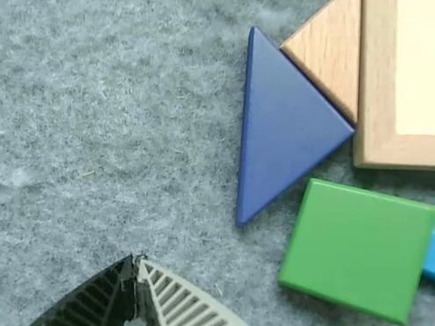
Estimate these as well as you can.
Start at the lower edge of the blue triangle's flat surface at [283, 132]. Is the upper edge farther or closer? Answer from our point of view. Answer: Farther.
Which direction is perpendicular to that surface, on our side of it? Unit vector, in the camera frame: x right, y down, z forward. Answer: x=0.05, y=-0.18, z=-0.98
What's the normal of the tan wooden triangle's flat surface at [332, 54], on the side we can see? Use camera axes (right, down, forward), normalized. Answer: x=0.06, y=-0.18, z=-0.98
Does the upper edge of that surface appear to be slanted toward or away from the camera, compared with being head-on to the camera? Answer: Away from the camera.
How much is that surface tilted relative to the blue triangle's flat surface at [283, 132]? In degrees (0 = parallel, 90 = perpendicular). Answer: 1 deg.
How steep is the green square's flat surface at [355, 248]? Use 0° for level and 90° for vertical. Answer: 17 deg.
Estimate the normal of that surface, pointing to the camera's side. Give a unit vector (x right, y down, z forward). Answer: x=-0.20, y=-0.30, z=-0.93
